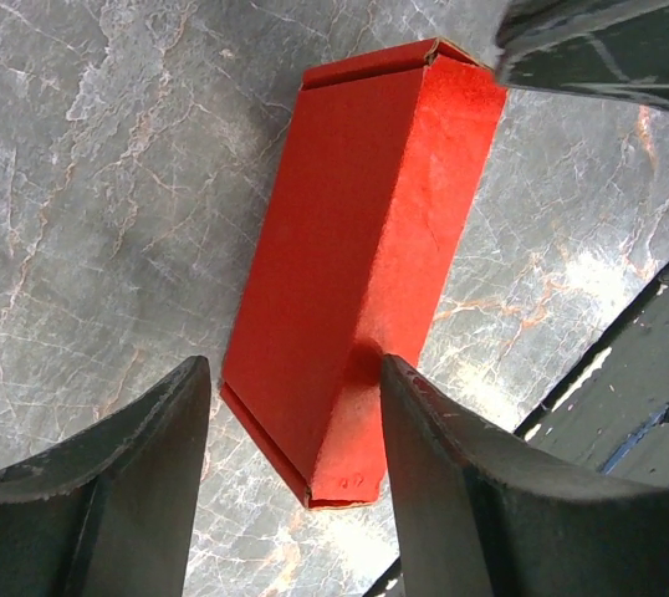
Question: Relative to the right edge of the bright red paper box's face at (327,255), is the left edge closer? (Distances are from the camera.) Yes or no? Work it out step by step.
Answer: Normal (right, down, forward): (-0.83, -0.16, -0.53)
Result: No.

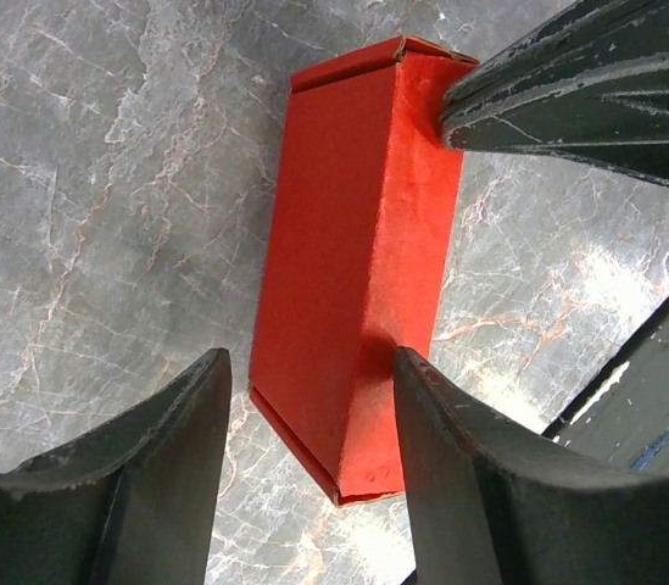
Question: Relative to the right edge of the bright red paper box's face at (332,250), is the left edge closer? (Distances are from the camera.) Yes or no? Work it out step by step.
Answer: Normal (right, down, forward): (-0.88, -0.04, -0.48)
Result: No.

